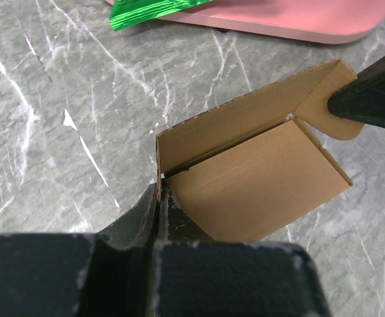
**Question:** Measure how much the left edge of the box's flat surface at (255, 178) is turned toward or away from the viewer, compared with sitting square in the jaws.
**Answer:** Toward the viewer by 2 degrees

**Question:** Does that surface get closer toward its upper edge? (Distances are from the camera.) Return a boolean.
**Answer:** False

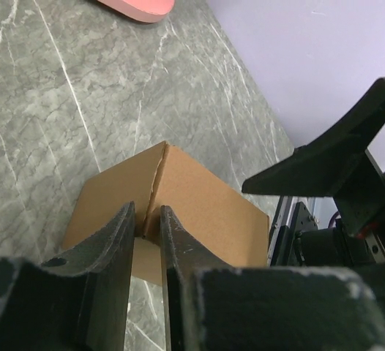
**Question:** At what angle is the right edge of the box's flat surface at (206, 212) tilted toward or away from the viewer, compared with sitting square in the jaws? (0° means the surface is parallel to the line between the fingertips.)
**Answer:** Away from the viewer by 40 degrees

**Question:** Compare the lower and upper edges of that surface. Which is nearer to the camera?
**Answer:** The lower edge

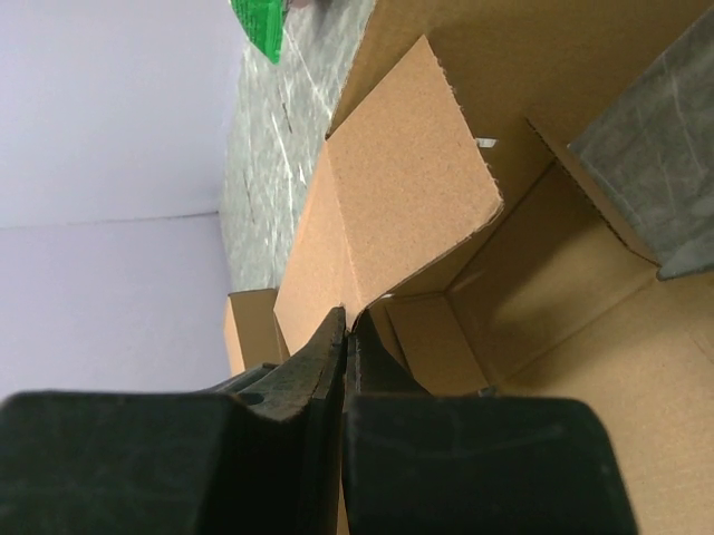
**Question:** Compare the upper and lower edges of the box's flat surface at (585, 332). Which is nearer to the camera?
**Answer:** The upper edge

